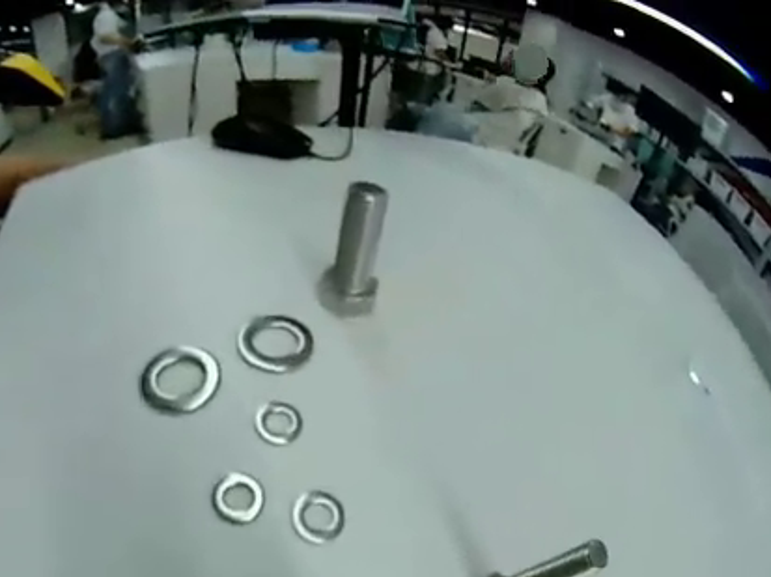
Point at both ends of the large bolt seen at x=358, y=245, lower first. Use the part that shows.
x=348, y=310 and x=367, y=181
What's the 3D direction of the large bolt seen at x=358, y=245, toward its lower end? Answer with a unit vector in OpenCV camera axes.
x=-0.20, y=0.80, z=0.57
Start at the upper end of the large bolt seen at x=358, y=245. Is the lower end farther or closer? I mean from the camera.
Farther
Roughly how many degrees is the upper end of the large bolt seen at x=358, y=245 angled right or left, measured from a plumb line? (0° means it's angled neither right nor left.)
2 degrees left
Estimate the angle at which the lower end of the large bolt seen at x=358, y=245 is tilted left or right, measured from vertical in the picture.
8 degrees left
